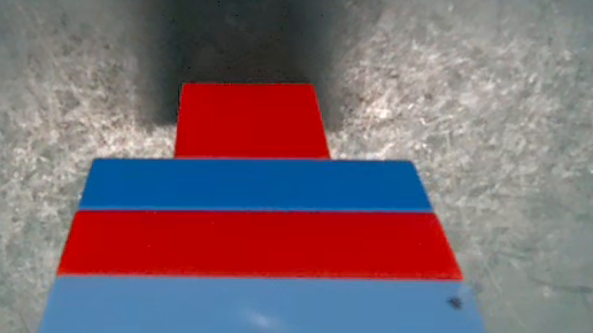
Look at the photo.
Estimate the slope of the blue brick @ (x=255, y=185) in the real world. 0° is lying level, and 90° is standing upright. 4 degrees
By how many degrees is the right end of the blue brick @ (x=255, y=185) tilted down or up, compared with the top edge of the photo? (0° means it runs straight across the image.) Down by 1 degree
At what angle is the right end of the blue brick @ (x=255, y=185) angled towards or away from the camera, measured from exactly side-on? Away from the camera by 6 degrees
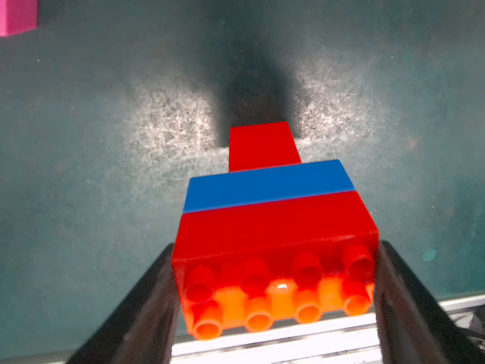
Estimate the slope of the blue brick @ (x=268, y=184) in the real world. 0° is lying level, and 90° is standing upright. 2 degrees
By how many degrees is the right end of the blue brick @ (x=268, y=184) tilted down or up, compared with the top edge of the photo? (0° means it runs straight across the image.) Up by 8 degrees
